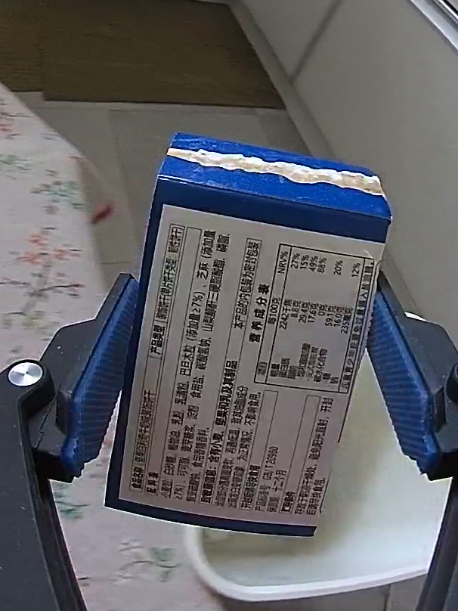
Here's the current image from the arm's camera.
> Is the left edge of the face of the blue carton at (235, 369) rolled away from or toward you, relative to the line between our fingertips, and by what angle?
Toward by 5°
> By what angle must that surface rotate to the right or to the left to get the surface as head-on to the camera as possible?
Turn it left by 4°
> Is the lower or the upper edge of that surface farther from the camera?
Lower
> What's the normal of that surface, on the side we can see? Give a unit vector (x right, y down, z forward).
(0.05, 0.18, -0.98)
